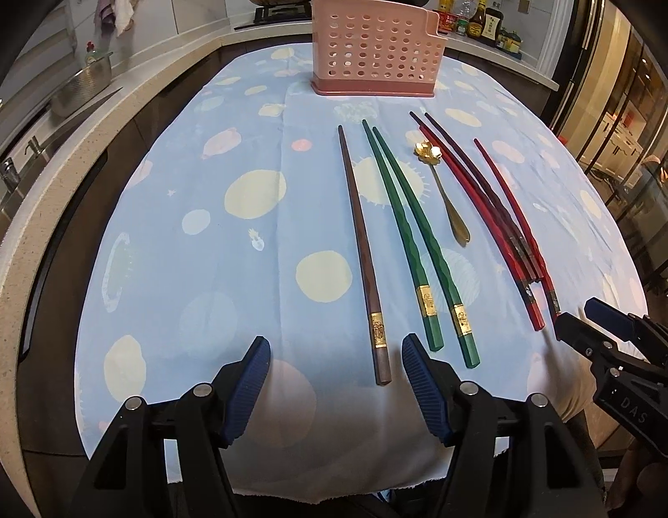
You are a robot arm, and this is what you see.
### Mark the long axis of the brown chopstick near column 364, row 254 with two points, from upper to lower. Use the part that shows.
column 339, row 125 and column 384, row 385

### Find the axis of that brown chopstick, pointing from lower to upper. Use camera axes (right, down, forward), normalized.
[-0.09, -0.85, 0.52]

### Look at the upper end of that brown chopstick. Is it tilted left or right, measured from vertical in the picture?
Left

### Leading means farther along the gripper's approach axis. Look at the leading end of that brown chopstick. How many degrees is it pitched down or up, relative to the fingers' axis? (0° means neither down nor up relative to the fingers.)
Up by 46 deg

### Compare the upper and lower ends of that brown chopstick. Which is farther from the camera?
Upper

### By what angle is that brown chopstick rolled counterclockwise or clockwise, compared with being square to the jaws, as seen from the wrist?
Counterclockwise by 7 deg

